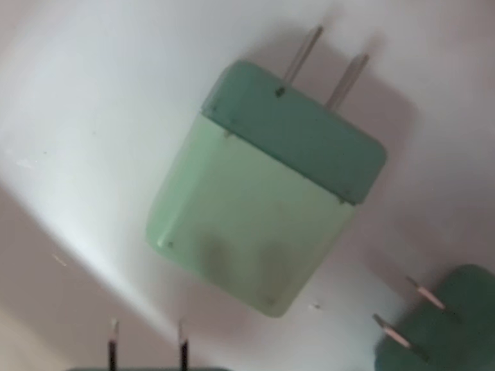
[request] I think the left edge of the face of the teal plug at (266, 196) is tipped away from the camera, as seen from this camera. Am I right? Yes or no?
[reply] No
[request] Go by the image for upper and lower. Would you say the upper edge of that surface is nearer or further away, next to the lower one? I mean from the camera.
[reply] Nearer
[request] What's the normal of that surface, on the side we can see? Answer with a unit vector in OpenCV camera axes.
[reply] x=0.14, y=0.24, z=-0.96
